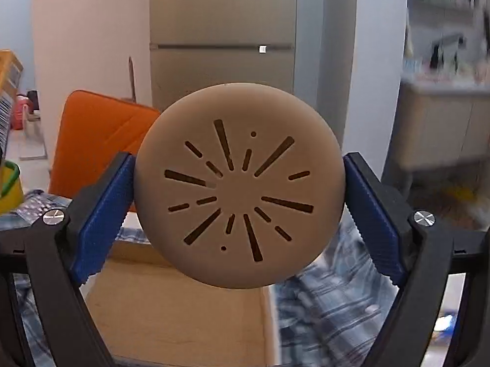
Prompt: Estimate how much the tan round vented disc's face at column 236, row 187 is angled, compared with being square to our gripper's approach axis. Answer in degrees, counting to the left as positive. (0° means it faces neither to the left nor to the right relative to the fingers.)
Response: 3

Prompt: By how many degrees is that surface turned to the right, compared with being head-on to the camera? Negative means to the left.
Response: -2

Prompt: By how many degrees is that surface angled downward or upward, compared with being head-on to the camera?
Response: 8 degrees down

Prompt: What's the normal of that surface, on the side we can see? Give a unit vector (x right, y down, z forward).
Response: (-0.01, 0.12, -0.99)

